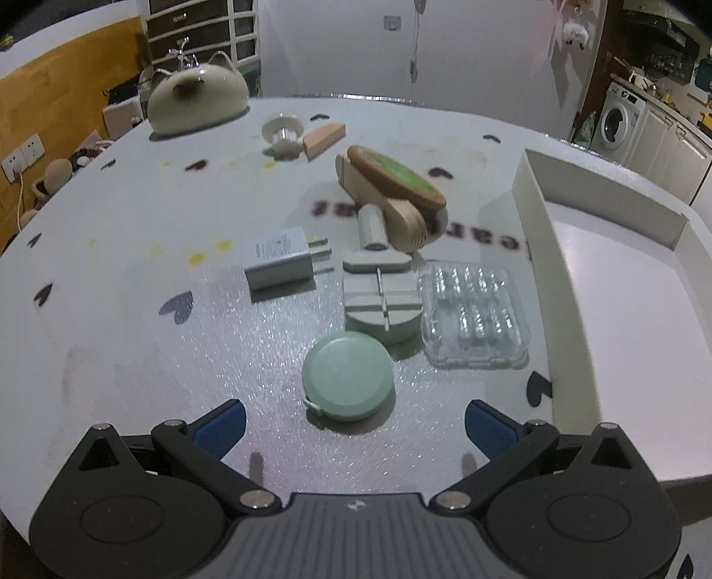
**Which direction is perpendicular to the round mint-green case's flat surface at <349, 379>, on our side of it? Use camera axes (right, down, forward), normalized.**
x=0.01, y=-0.61, z=-0.80

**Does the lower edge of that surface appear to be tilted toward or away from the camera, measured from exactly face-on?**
toward

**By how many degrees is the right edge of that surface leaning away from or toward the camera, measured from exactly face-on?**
1° toward

